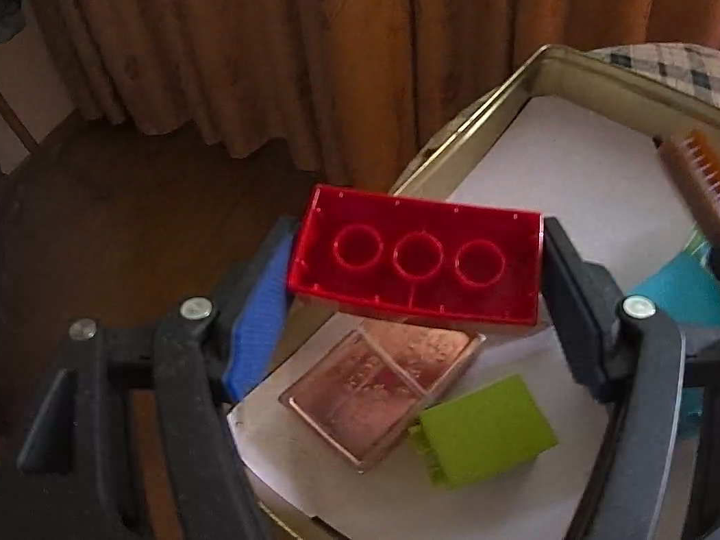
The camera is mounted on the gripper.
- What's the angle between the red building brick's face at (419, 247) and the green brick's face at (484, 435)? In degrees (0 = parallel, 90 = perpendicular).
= 22°
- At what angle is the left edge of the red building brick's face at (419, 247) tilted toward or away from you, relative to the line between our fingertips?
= 4° away
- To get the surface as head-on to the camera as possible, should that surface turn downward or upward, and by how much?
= turn it 13° down
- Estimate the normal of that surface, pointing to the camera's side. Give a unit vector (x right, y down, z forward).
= x=-0.18, y=-0.17, z=-0.97
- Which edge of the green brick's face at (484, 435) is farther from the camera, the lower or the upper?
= upper
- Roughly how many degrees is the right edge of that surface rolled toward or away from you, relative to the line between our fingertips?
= 1° toward
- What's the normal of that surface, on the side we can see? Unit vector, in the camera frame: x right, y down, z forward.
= x=-0.11, y=-0.52, z=-0.85
